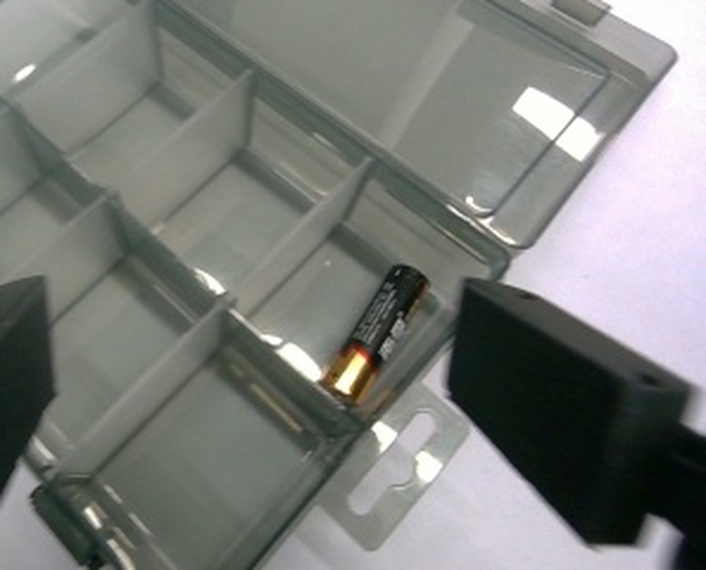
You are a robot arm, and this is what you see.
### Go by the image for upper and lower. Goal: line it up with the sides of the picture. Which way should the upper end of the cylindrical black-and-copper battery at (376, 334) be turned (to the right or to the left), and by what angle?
turn it to the left by 32°

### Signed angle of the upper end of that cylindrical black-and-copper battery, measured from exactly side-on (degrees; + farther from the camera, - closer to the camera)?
22

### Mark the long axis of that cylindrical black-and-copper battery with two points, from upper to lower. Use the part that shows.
(416, 270) and (337, 397)

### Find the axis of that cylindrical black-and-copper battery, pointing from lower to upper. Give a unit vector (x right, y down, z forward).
x=0.49, y=-0.76, z=0.42

